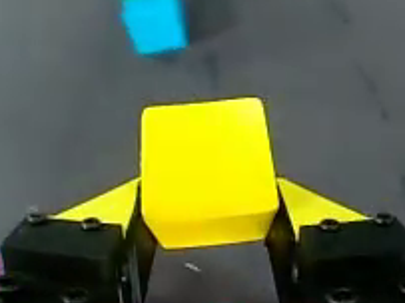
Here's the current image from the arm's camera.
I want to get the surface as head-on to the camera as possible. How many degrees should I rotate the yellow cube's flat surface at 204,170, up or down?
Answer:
Turn it down by 20°
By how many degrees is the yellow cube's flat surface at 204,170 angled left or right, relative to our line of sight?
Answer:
Left by 1°
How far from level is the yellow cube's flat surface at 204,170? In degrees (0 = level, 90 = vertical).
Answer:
8°
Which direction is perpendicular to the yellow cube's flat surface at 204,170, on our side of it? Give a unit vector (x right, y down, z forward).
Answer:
x=-0.02, y=-0.38, z=-0.93
